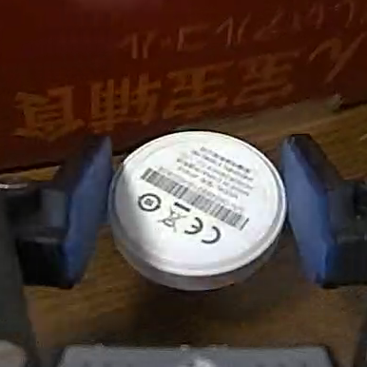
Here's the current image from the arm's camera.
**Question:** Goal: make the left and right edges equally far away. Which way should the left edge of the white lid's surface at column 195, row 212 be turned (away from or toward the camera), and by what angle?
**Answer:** turn it away from the camera by 2°

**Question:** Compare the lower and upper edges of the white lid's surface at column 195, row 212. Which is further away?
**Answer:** the upper edge

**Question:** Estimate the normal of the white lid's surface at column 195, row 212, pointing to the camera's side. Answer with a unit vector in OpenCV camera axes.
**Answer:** [0.01, -0.53, -0.85]

